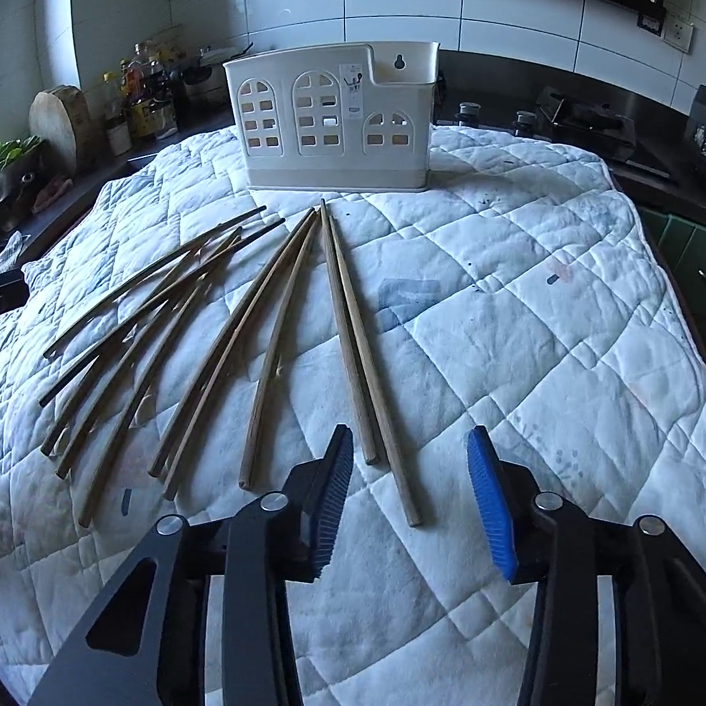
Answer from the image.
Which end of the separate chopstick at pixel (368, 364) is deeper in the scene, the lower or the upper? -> The upper end
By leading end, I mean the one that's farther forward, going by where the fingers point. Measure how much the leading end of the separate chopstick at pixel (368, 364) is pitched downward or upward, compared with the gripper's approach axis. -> 37° upward
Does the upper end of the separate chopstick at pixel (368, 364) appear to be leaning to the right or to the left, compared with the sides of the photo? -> To the left
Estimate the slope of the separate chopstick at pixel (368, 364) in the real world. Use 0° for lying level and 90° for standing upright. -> 0°
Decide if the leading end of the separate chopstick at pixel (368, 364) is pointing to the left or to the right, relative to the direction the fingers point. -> To the left
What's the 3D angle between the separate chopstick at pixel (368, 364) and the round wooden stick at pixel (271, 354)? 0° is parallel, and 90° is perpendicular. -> 16°
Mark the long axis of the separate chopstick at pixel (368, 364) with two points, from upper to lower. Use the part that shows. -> (326, 201) and (416, 526)
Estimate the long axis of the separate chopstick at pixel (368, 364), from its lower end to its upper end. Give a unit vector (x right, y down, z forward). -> (-0.19, -0.77, 0.61)
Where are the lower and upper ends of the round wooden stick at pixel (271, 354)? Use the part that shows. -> (243, 488) and (312, 222)
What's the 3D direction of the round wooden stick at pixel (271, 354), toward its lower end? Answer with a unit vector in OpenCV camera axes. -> (-0.08, 0.79, -0.60)
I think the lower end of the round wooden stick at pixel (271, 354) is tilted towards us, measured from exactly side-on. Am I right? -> Yes
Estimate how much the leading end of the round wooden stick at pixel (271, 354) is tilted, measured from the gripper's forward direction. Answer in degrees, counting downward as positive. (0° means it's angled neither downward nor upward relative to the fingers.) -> -37
